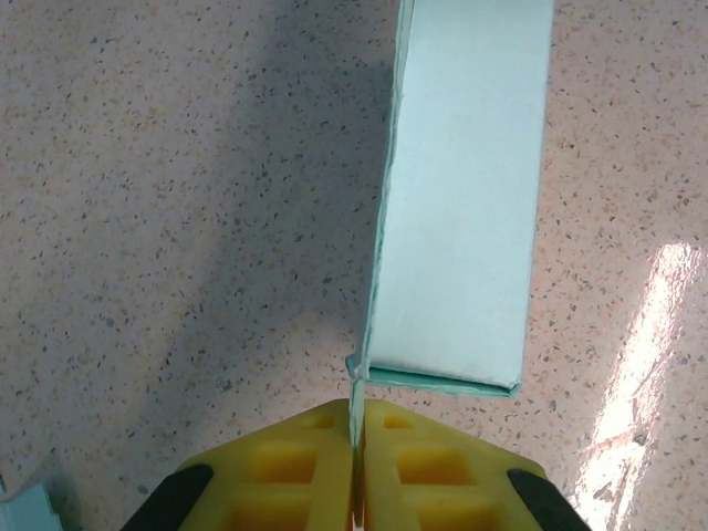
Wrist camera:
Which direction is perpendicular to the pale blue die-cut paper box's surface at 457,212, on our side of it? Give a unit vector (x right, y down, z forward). (0.11, -0.13, -0.98)
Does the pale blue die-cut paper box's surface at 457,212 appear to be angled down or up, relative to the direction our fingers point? up
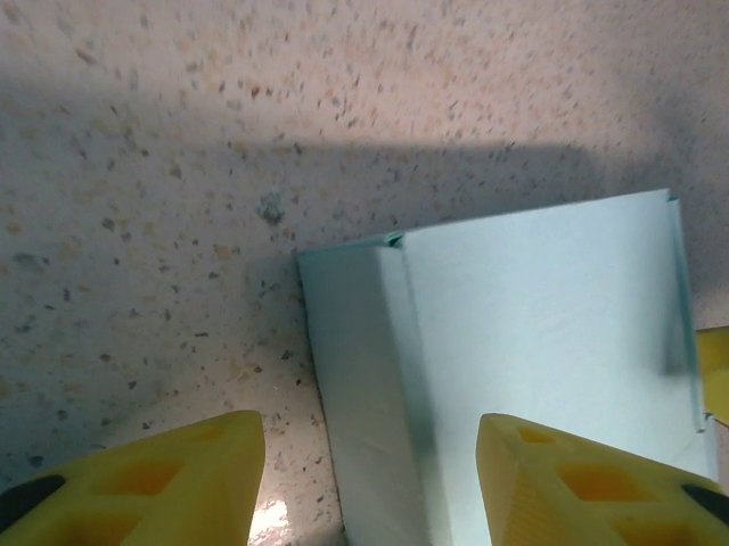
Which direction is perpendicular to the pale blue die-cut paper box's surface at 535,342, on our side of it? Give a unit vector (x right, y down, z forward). (0.57, -0.05, -0.82)
